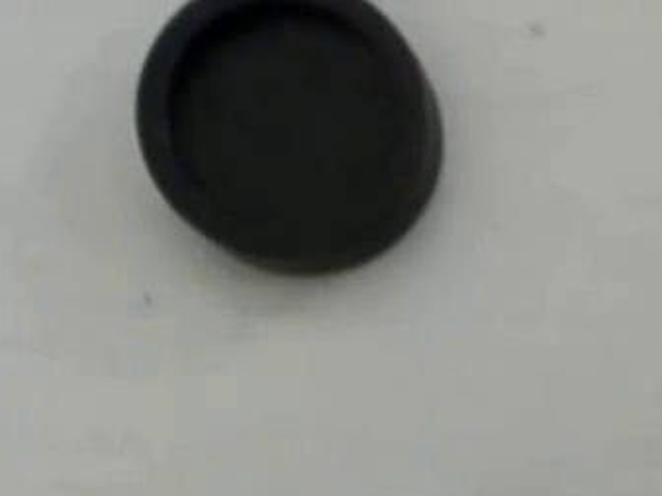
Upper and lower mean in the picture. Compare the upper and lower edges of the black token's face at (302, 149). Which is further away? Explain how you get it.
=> Normal (right, down, forward): [-0.26, -0.33, -0.91]
Result: the upper edge
